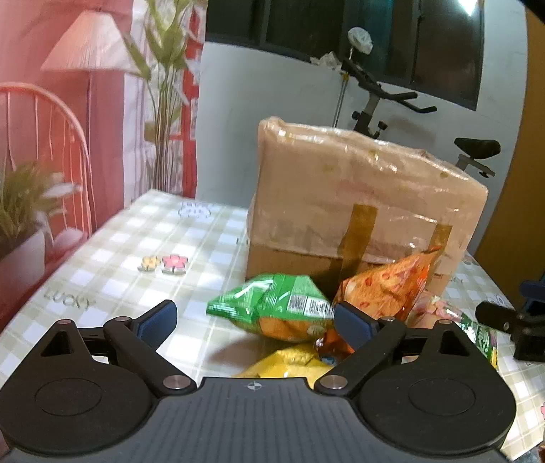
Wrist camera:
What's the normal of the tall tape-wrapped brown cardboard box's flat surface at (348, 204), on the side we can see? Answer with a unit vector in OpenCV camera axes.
(-0.09, 0.47, -0.88)

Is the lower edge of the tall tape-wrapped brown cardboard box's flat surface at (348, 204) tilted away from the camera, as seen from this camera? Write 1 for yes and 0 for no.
1

